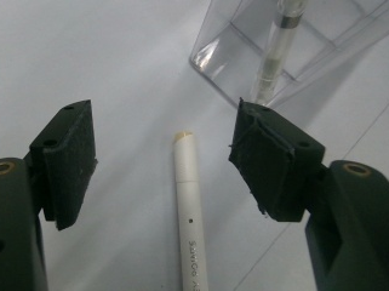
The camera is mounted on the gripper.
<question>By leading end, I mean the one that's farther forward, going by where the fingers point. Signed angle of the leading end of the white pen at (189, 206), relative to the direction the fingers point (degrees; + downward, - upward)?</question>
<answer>-59</answer>
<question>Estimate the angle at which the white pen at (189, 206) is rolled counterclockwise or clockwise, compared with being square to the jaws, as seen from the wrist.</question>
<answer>Counterclockwise by 3°.</answer>
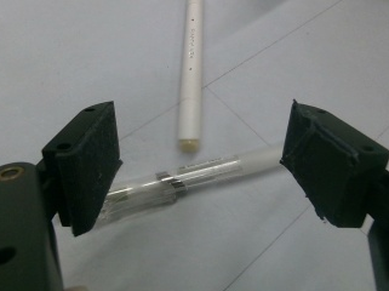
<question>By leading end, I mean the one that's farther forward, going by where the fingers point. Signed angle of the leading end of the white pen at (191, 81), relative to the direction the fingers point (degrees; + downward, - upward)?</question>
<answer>-41</answer>
